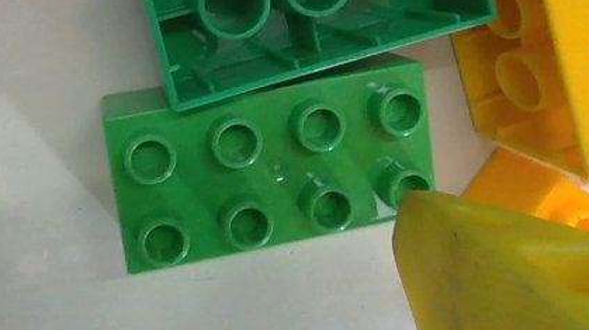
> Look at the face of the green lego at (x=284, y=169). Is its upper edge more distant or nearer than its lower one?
Nearer
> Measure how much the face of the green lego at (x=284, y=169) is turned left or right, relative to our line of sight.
19 degrees right
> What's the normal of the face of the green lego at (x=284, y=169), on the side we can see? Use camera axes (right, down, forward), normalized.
x=0.31, y=0.35, z=-0.88
